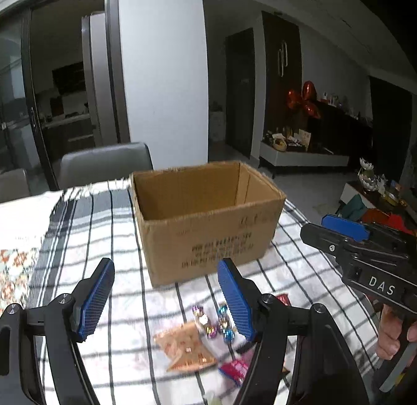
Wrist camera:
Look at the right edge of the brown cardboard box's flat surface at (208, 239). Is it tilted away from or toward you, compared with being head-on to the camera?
Away from me
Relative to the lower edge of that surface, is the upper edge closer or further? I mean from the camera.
Closer
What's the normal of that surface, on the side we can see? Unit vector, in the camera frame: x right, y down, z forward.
x=0.38, y=0.55, z=-0.74
